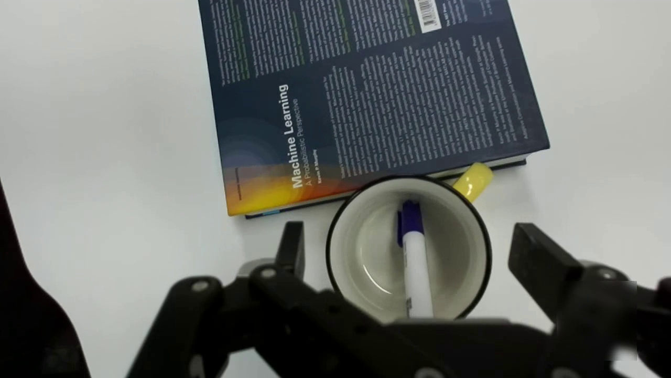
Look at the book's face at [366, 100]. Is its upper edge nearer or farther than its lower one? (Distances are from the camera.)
farther
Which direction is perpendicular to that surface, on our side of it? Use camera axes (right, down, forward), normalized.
(-0.17, -0.14, -0.97)
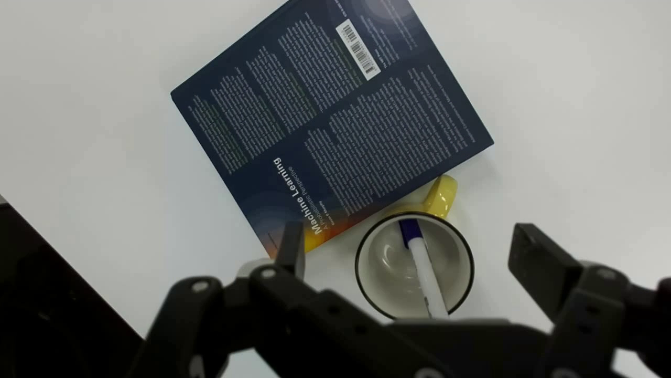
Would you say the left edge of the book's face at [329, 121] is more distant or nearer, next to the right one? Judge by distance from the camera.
more distant
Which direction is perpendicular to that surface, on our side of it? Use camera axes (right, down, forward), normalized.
(-0.20, 0.13, -0.97)
